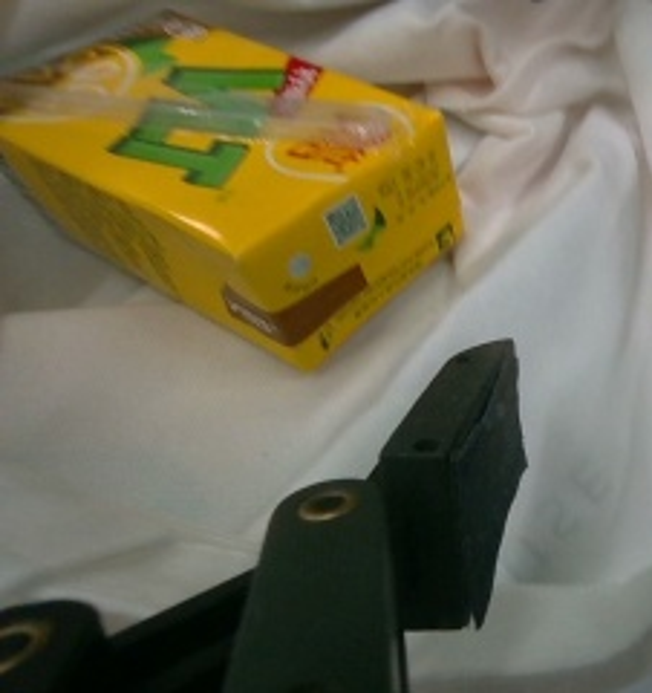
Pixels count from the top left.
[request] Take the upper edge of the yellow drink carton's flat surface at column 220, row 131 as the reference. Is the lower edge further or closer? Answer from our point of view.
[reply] closer
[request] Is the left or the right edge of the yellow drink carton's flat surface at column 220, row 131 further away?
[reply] left
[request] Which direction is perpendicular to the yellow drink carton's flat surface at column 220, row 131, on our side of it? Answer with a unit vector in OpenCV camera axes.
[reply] x=-0.27, y=-0.62, z=-0.73
